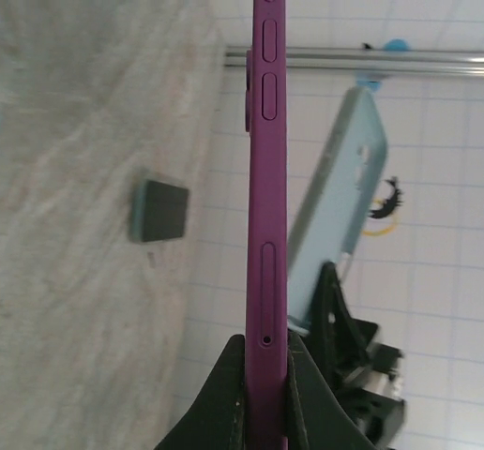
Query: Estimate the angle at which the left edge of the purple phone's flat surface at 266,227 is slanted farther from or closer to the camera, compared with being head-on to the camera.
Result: Closer to the camera by 8°
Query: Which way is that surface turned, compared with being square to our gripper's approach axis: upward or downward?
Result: Upward
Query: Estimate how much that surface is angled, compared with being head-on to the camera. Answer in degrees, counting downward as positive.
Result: -10
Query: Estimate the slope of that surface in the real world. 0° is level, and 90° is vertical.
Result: 75°
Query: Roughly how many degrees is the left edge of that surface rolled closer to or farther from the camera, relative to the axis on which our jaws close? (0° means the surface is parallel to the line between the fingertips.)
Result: Closer to the camera by 7°
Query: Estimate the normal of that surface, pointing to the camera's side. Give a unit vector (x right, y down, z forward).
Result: (0.06, -0.18, -0.98)
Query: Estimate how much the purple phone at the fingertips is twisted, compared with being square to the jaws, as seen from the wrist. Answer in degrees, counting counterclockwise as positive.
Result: -2
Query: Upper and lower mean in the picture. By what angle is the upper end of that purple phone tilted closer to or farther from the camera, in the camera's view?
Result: Farther from the camera by 14°
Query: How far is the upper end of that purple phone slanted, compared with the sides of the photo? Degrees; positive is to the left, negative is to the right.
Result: -1
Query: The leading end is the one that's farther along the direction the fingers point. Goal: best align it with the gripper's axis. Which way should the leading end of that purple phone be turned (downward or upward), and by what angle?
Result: Turn it downward by 52°
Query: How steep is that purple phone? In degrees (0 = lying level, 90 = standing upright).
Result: 7°
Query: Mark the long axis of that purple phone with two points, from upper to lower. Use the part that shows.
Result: 269,0 and 264,449
